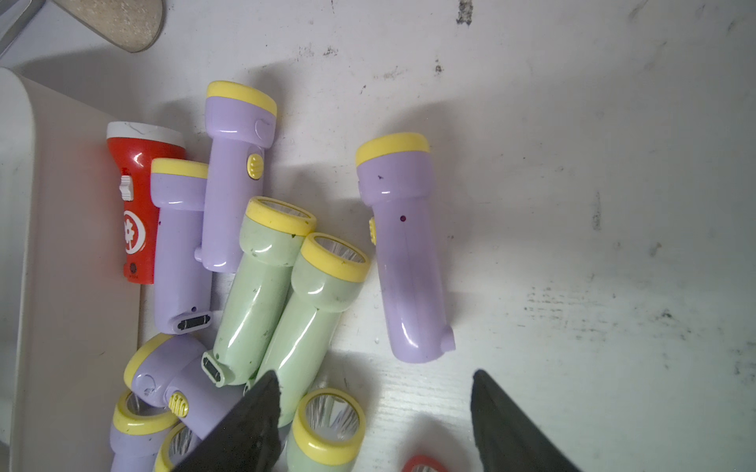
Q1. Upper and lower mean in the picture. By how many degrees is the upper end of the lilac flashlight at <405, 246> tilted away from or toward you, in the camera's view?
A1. 5° toward me

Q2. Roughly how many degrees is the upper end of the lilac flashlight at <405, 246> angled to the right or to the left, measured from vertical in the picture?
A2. 9° to the left

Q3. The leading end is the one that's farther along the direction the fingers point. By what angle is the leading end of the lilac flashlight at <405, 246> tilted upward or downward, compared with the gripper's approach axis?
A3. 64° upward

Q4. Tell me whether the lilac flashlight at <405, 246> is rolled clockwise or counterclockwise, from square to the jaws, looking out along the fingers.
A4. counterclockwise

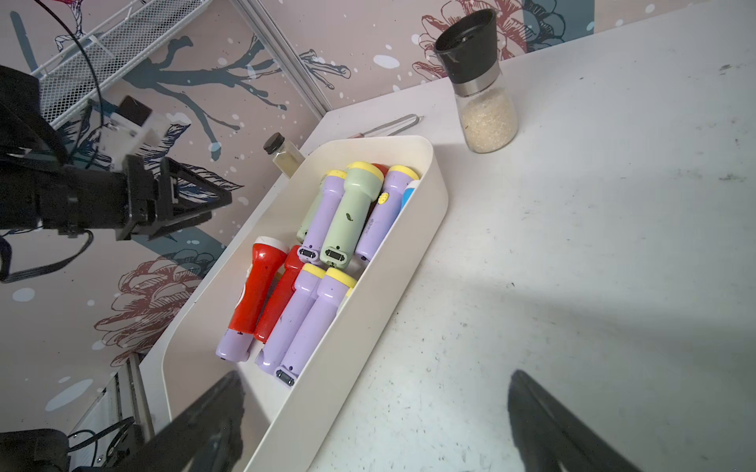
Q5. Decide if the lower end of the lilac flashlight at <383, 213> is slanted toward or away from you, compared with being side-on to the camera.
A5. toward me

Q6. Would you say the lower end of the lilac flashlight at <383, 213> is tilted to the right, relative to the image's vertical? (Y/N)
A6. N

